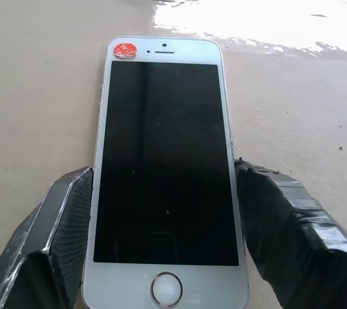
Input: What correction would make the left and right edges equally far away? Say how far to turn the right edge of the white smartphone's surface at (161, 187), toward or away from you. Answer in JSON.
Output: {"turn": "toward", "degrees": 6}
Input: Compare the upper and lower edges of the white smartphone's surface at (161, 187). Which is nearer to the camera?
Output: lower
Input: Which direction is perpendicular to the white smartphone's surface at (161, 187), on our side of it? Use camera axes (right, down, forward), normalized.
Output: [0.14, -0.41, -0.90]
